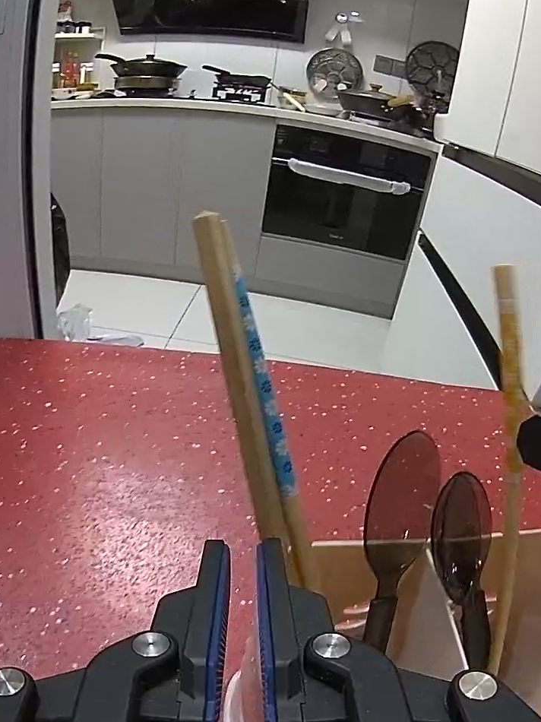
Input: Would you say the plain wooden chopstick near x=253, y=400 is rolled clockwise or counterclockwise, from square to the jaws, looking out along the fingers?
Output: Counterclockwise
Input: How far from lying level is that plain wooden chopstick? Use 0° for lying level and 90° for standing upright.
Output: 60 degrees
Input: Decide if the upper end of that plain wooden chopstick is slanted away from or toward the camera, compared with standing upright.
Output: Away
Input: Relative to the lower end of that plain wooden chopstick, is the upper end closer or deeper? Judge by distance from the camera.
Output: Closer
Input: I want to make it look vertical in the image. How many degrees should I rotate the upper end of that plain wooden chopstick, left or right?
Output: Turn it right by 14 degrees
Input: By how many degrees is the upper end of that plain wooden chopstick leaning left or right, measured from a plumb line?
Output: Left by 24 degrees
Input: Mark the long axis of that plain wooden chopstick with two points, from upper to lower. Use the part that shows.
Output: x=205, y=210 and x=299, y=591
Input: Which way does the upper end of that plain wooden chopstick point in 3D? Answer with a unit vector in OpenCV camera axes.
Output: x=-0.22, y=-0.96, z=-0.18
